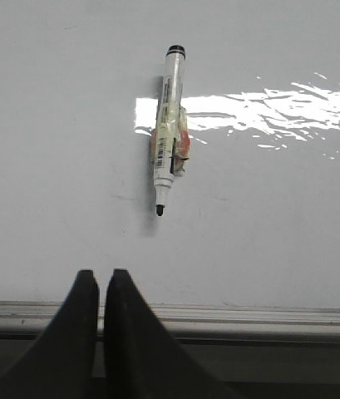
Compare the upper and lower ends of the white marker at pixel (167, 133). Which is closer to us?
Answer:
The lower end.
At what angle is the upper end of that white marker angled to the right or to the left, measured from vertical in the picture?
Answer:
To the right by 6 degrees.
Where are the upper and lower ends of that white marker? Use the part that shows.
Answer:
(177, 45) and (158, 215)
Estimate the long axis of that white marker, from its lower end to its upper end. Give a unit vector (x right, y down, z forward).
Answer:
x=0.10, y=-0.96, z=0.28
